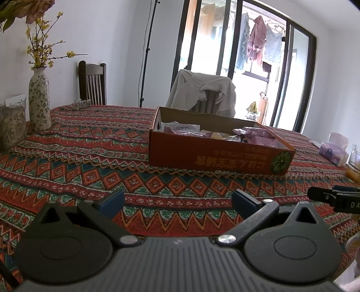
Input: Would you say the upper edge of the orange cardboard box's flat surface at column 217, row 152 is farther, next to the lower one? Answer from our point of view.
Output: no
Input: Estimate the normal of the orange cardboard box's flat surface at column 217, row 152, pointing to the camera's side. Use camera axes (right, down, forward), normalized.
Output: (0.05, 0.45, -0.89)
